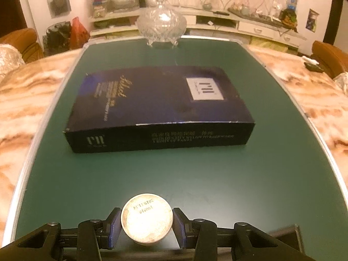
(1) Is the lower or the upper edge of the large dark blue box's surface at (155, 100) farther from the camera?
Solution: upper
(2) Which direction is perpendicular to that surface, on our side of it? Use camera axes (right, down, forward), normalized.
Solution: x=0.06, y=-0.69, z=-0.72
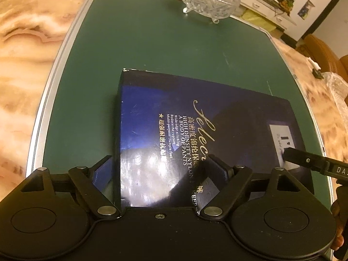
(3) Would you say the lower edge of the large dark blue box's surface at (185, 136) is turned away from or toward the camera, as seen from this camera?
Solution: toward
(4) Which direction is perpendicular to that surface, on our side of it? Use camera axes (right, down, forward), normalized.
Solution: x=0.35, y=-0.40, z=-0.85
